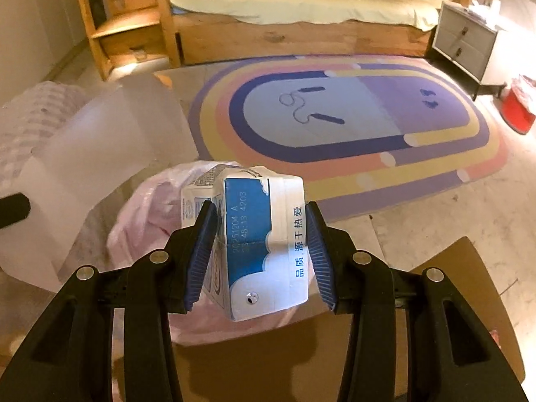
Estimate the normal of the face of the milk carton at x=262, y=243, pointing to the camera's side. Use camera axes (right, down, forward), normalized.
(0.36, -0.01, -0.93)
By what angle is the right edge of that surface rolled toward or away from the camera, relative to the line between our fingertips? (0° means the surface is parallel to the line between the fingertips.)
19 degrees away from the camera
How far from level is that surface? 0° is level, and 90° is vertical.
38 degrees
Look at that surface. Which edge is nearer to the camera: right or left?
the left edge
